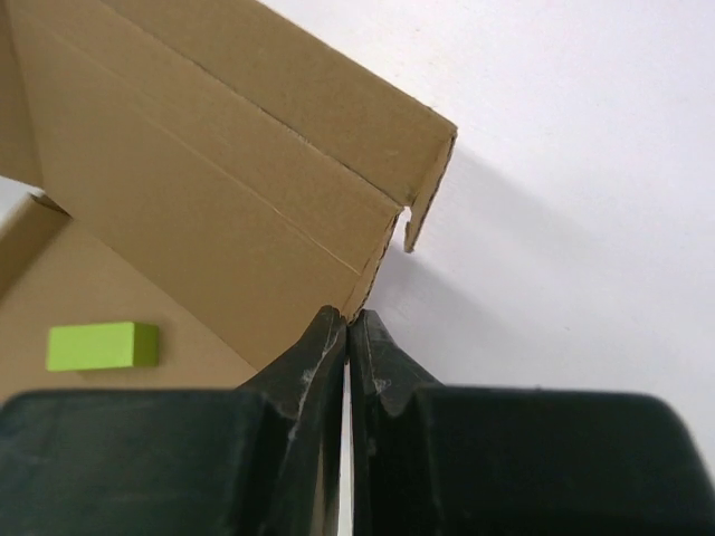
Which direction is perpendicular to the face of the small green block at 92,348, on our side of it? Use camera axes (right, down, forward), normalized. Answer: [-0.08, -0.18, -0.98]
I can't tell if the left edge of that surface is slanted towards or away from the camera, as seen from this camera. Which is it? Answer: Away from the camera.
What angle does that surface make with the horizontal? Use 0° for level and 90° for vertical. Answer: 3°.
